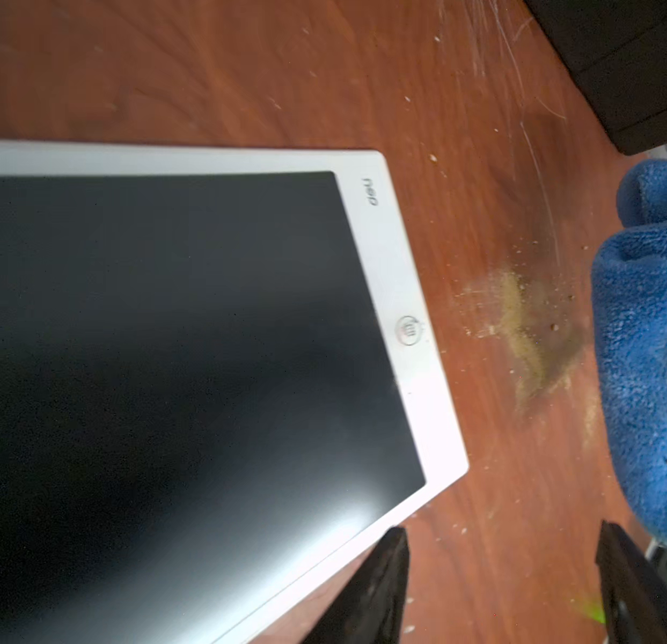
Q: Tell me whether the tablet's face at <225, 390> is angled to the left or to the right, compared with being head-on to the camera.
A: To the right.
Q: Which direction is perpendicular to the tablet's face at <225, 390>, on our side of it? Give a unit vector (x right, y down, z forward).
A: x=0.38, y=-0.08, z=-0.92
